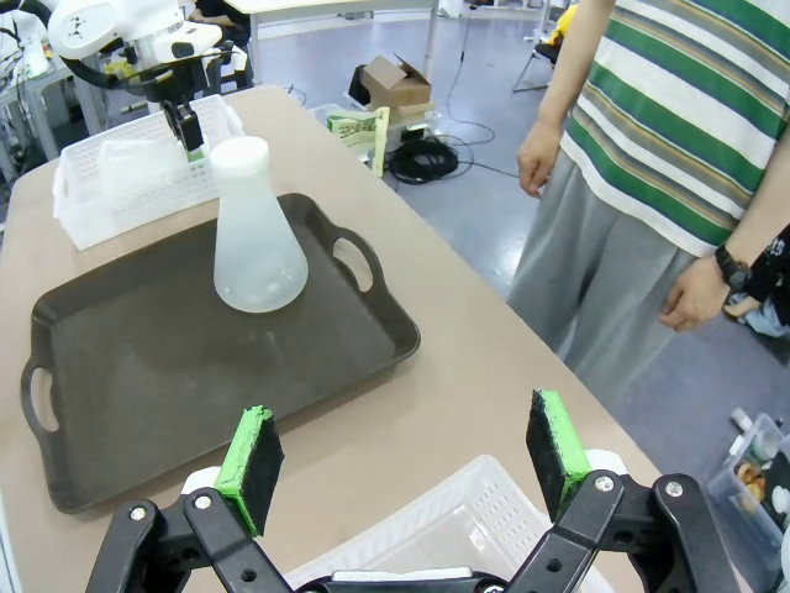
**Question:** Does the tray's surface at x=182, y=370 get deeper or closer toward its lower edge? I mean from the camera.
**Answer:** closer

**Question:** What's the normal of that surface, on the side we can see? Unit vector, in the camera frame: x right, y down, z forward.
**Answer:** [0.06, -0.65, -0.76]

